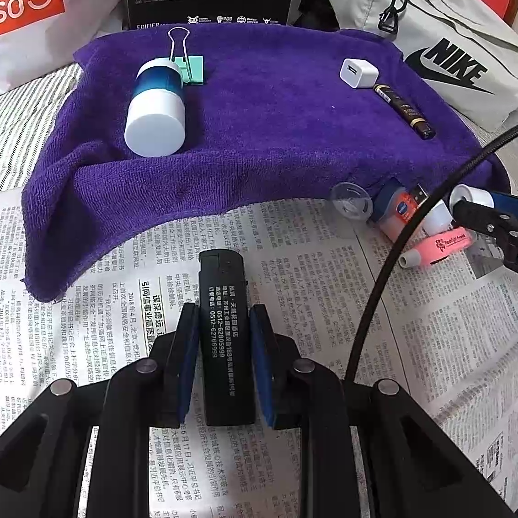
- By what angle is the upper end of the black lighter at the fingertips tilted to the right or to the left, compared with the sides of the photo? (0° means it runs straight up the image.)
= 5 degrees left.
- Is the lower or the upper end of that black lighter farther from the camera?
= Upper.
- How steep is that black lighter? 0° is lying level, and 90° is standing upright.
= 0 degrees.
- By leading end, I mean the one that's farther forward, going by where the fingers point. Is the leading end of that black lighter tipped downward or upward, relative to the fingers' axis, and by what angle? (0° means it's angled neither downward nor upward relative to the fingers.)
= 46 degrees up.
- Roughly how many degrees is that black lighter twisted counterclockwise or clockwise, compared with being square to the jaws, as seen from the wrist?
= 6 degrees CCW.
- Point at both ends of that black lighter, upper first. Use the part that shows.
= (219, 249) and (233, 425)
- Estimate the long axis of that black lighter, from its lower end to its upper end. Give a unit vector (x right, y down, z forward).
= (-0.13, -0.90, 0.41)
